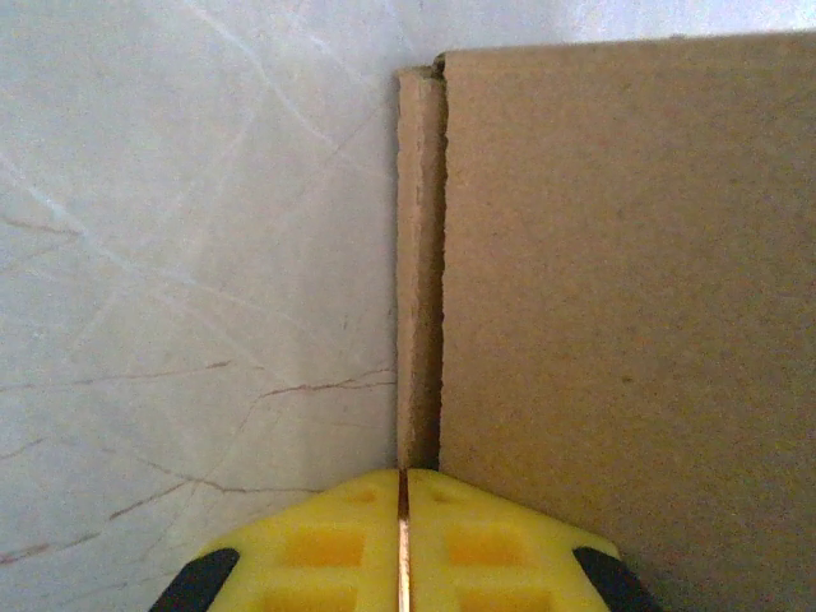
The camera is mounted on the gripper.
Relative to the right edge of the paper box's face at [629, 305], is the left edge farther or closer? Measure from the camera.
Farther
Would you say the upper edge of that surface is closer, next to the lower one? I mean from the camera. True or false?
True
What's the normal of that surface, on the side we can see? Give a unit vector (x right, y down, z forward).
x=-0.58, y=0.26, z=-0.77
